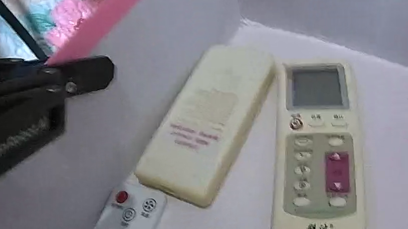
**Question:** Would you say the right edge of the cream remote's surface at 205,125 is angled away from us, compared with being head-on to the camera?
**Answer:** No.

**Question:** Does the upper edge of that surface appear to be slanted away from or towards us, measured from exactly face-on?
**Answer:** Away from us.

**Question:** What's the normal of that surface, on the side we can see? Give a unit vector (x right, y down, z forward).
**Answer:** [-0.28, -0.57, -0.77]

